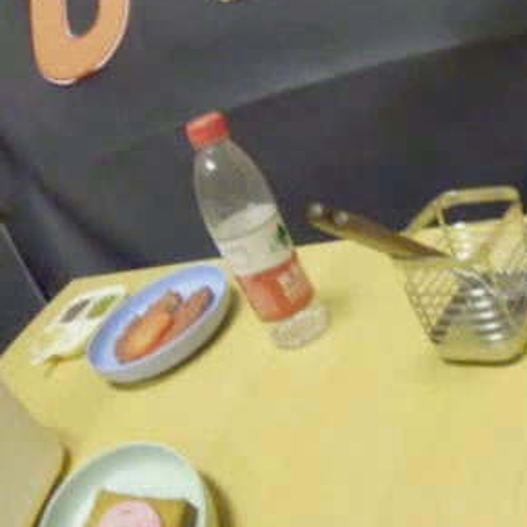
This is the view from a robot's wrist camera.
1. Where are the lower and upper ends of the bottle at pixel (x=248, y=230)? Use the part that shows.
(x=308, y=341) and (x=203, y=114)
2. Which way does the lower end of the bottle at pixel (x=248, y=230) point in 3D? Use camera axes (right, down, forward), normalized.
(0.42, 0.85, 0.31)
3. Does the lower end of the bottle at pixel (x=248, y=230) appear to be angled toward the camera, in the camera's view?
no
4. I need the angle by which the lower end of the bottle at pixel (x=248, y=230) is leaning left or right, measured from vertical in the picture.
right by 25 degrees
